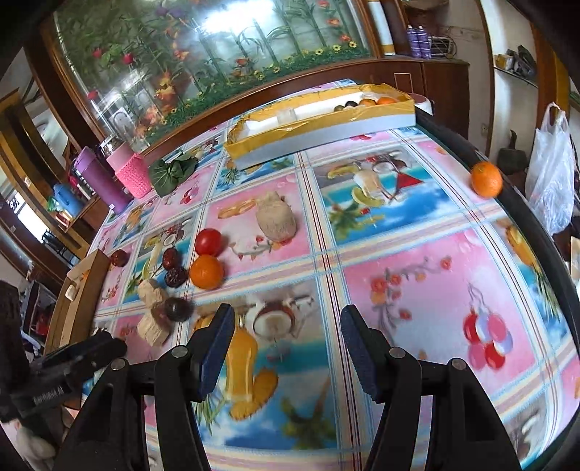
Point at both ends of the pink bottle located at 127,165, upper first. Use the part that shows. 108,137 and 147,193
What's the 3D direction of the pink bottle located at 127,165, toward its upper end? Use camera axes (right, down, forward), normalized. (-0.37, -0.69, -0.62)
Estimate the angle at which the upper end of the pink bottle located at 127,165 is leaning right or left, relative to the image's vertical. 36° left
